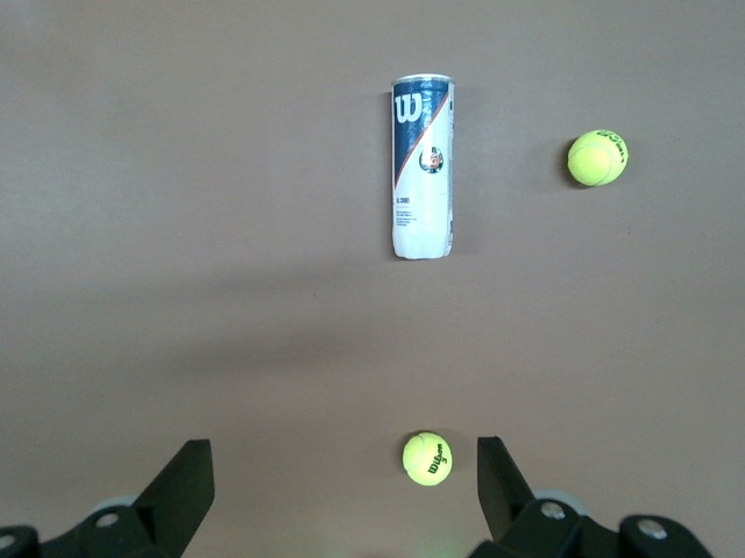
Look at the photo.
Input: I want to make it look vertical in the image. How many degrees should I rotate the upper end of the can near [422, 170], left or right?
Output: 0°
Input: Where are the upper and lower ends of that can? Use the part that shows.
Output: [423, 74] and [422, 258]
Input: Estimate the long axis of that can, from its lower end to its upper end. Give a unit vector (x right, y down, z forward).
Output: x=-0.01, y=-0.98, z=-0.19
